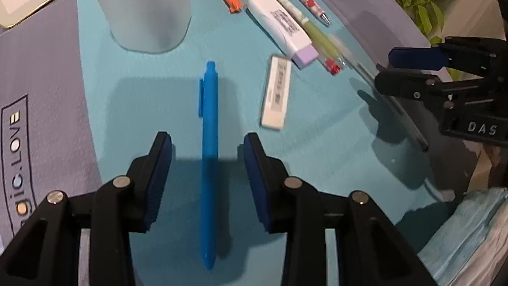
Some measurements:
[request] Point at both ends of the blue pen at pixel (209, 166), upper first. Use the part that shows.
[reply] (209, 61) and (208, 269)
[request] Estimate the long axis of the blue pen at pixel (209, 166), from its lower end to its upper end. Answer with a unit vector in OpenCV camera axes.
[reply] x=-0.07, y=-0.96, z=0.25
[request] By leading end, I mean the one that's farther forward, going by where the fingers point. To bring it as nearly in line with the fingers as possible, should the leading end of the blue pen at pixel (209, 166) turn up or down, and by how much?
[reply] Turn it 44° down.
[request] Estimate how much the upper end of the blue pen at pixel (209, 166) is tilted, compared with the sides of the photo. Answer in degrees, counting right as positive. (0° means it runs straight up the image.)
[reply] 0
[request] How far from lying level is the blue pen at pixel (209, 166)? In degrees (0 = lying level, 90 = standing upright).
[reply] 1°.
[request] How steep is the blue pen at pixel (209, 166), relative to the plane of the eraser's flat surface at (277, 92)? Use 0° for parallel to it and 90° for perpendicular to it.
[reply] 3°.
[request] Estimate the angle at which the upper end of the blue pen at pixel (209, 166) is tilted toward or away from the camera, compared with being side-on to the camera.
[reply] 11° away from the camera.
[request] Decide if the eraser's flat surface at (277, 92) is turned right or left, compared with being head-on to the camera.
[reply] Right.
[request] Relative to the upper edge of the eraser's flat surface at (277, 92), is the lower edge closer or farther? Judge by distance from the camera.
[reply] Closer.
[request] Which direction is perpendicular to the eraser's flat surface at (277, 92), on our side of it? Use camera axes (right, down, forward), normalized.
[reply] x=0.20, y=-0.21, z=-0.96
